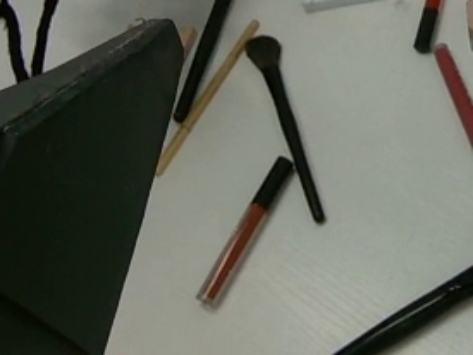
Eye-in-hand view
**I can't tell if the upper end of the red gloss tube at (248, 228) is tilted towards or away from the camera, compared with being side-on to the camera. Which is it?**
Away from the camera.

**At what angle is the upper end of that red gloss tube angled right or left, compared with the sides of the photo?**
30 deg right.

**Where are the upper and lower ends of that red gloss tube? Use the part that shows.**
(288, 159) and (203, 303)

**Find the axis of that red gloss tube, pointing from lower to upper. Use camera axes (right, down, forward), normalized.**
x=0.52, y=-0.81, z=0.27

